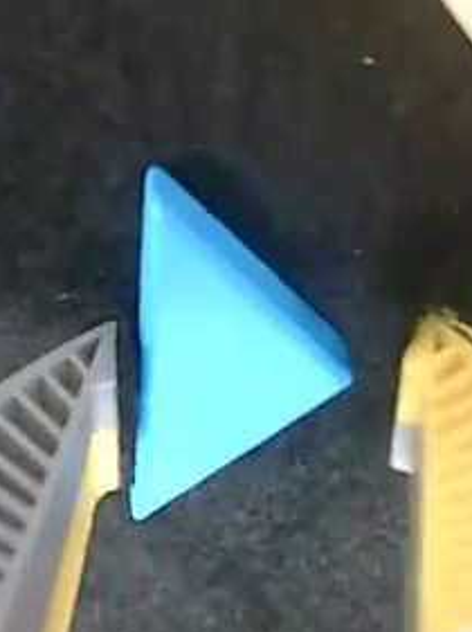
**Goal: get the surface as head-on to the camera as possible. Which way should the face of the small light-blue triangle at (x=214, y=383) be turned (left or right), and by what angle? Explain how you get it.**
Normal (right, down, forward): (-0.15, 0.50, -0.85)
Result: Turn it right by 12°

